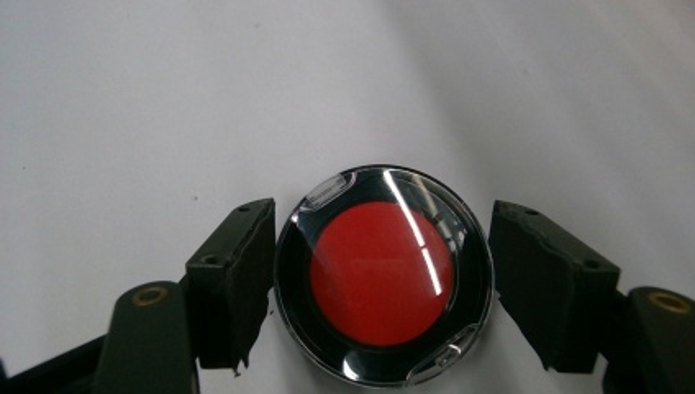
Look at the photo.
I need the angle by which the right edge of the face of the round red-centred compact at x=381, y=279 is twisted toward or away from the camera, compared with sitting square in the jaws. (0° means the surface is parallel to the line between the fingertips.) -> 4 degrees toward.
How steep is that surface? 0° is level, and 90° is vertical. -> 2 degrees.
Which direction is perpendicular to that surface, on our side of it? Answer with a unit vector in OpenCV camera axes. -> (-0.07, -0.30, -0.95)
